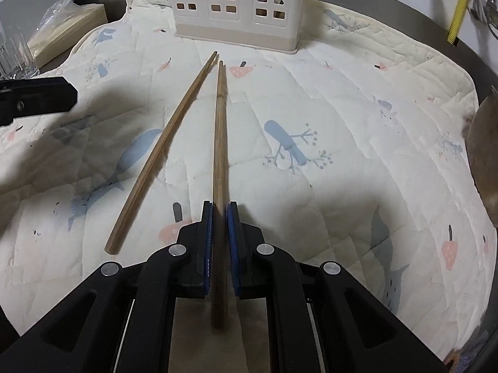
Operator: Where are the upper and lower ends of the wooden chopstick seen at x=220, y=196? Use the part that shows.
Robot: x=221, y=60 and x=218, y=330
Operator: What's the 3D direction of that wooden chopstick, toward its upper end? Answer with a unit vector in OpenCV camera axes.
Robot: (-0.06, -0.88, 0.48)
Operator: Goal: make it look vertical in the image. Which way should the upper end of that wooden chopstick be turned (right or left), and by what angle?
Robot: Turn it left by 1 degree
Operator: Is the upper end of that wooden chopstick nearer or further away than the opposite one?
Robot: Further away
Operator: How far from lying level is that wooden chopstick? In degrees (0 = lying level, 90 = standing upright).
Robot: 1 degree
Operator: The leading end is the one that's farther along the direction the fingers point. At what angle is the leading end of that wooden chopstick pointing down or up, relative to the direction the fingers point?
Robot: Up by 38 degrees
